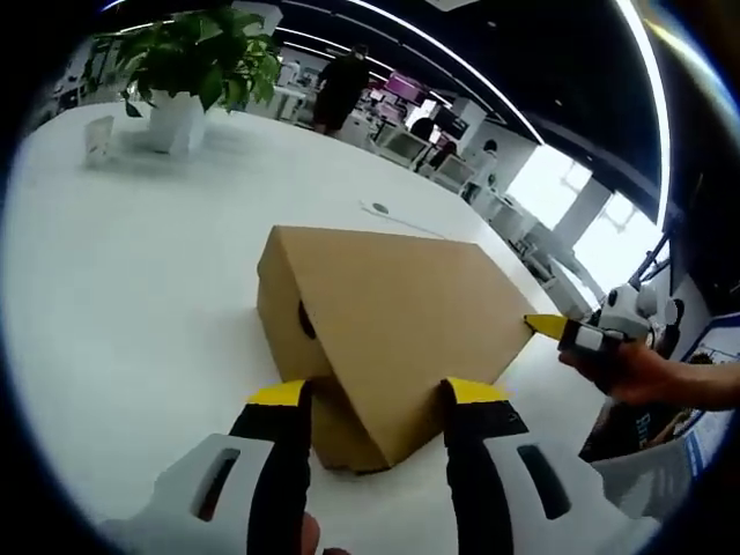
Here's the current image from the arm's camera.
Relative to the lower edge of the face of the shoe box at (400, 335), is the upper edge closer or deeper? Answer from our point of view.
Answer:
Deeper
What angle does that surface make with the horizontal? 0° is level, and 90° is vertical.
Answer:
3 degrees
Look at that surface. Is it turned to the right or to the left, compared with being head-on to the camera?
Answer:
Right
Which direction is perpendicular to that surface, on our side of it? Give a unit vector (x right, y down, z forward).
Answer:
[0.40, -0.68, -0.61]
